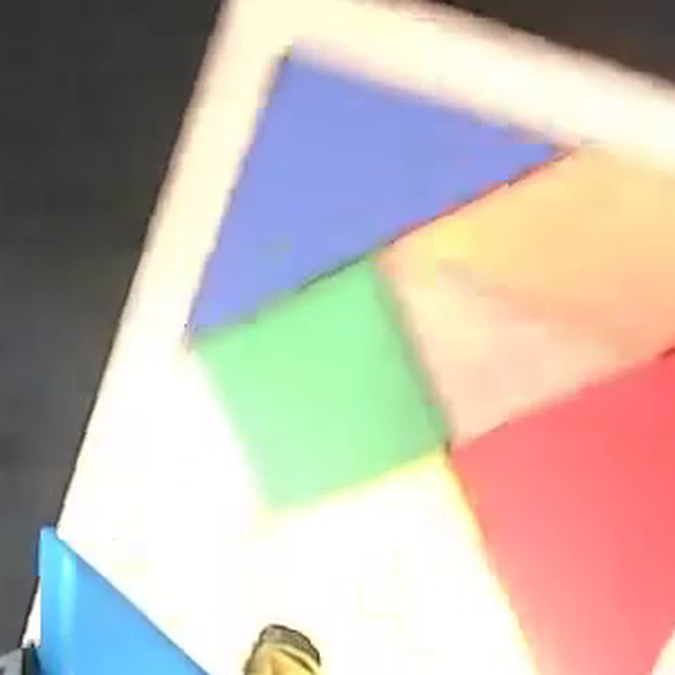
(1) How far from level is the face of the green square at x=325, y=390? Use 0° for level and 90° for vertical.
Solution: 0 deg
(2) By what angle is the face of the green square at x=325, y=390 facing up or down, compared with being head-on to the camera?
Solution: 12 deg down
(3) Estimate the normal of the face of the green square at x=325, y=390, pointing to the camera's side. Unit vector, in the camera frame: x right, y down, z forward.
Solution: x=0.09, y=0.15, z=-0.98
